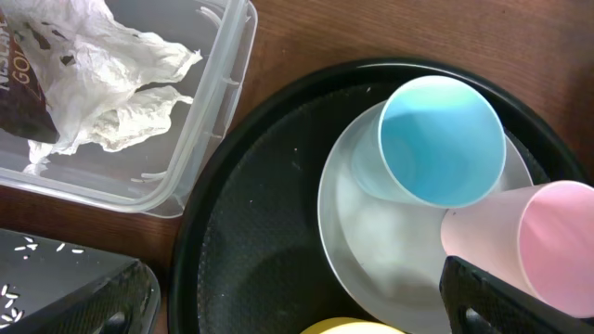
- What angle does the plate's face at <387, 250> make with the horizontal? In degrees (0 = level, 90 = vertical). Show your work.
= Normal (right, down, forward): [0.17, -0.16, -0.97]
Up: [0.15, -0.18, -0.97]
Result: 2 deg
